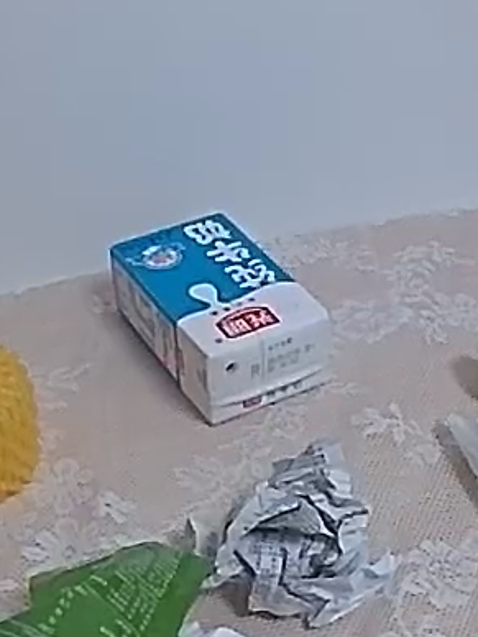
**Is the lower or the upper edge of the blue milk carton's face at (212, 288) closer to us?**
lower

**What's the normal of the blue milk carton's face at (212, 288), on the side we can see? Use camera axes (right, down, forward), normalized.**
(-0.04, -0.79, -0.61)

